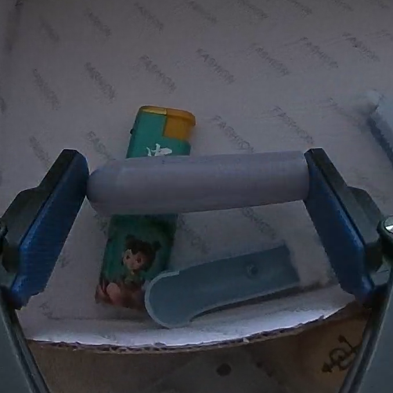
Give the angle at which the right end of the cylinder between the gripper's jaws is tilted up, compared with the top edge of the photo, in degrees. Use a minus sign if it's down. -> 4
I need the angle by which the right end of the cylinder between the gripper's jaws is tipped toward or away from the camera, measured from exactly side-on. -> 3° away from the camera
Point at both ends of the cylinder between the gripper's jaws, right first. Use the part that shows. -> (308,173) and (87,189)
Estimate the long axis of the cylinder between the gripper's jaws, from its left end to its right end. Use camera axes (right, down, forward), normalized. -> (1.00, -0.07, 0.05)
